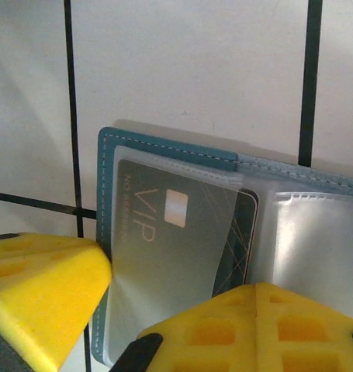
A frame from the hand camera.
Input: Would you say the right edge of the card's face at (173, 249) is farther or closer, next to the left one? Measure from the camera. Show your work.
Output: Normal (right, down, forward): [-0.62, 0.14, -0.77]
Result: closer
